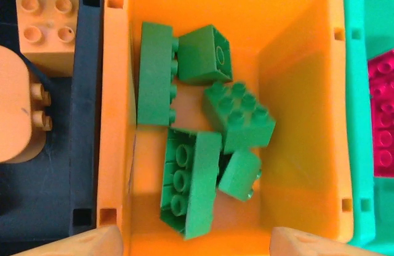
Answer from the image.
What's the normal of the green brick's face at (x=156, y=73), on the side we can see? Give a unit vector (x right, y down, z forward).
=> x=0.28, y=-0.13, z=-0.95
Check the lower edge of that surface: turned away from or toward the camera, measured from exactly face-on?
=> toward the camera
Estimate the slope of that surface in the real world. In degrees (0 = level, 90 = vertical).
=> 3 deg
